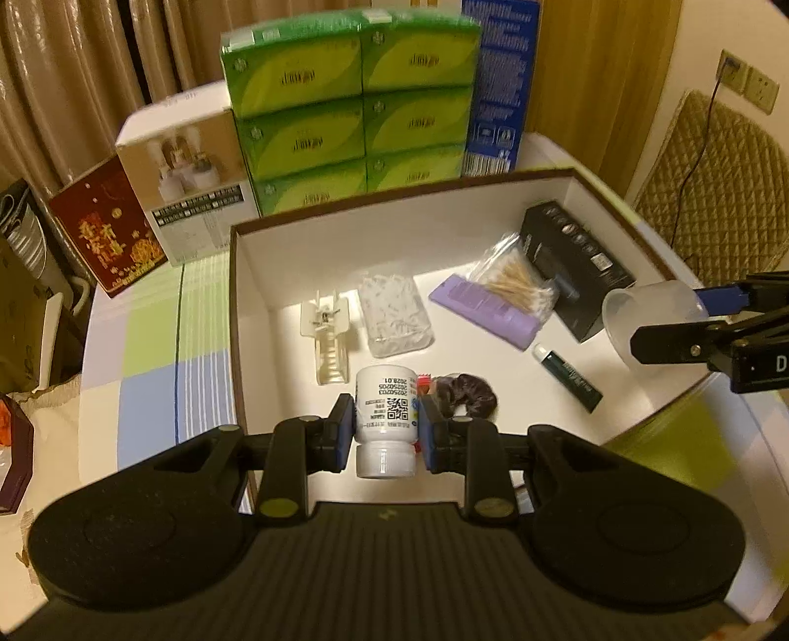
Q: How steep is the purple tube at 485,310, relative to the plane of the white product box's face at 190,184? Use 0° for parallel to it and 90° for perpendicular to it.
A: 66°
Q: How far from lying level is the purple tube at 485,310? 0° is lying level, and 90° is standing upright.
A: 11°
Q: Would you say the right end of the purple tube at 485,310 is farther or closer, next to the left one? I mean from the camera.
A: Closer
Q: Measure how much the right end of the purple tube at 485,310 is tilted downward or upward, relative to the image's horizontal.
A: Down by 33°
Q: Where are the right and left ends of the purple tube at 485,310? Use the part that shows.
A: 532,341 and 437,280
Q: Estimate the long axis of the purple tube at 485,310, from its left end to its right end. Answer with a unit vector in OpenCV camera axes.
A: [0.64, 0.50, -0.58]
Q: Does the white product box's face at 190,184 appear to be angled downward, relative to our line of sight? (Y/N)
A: Y
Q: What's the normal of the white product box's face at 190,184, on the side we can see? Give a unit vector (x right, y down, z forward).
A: [0.34, 0.77, -0.54]
